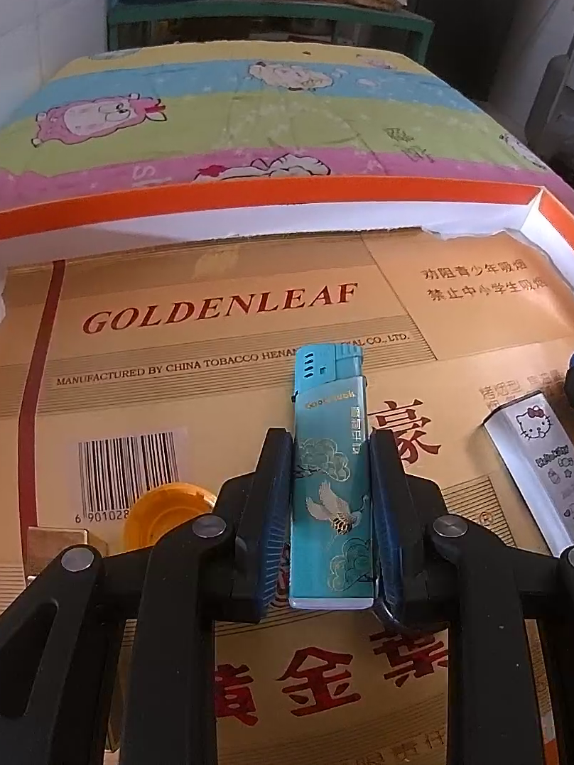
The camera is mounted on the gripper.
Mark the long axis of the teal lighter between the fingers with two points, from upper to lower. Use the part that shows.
(330, 344) and (331, 609)

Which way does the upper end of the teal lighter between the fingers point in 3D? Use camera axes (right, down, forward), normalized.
[0.05, -0.85, 0.52]

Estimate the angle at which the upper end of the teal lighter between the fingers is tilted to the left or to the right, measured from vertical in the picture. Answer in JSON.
{"direction": "none", "degrees": 0}

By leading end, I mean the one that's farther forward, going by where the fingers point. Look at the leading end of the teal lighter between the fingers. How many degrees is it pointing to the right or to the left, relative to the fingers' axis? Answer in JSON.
{"direction": "none", "degrees": 0}

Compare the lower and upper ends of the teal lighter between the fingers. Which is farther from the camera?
upper

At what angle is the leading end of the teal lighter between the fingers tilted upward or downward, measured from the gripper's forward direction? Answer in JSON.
{"direction": "up", "degrees": 36}

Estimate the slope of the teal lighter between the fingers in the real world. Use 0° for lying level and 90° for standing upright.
4°

